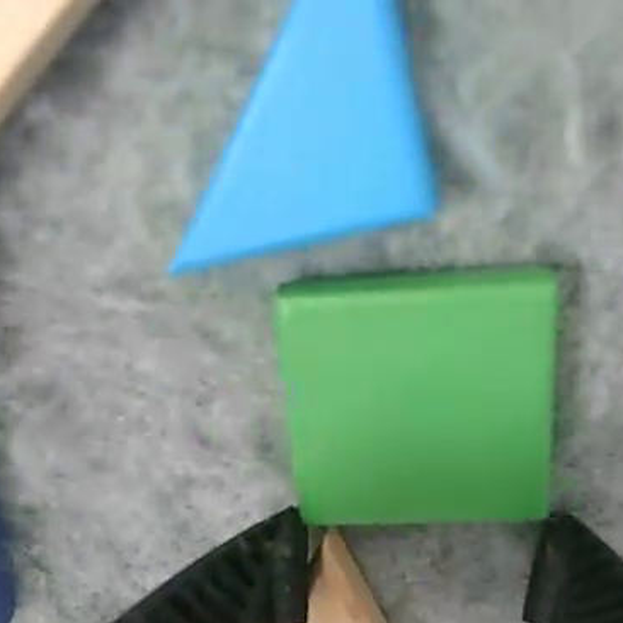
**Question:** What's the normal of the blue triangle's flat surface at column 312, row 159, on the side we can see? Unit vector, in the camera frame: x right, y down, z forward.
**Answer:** [-0.12, 0.38, -0.92]

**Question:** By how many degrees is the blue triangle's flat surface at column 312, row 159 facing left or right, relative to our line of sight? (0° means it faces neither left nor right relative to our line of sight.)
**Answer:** 7° left

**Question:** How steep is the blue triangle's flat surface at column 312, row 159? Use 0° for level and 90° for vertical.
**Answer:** 2°

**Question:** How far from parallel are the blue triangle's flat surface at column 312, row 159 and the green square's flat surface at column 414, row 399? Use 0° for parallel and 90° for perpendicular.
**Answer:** 1°

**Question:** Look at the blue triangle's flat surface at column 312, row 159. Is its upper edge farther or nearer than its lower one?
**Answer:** nearer

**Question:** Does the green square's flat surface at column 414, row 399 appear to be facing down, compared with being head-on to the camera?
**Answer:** yes

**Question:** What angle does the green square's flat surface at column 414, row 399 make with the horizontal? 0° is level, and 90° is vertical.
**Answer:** 2°

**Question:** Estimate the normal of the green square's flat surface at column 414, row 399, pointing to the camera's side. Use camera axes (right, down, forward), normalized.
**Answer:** [-0.11, 0.36, -0.92]

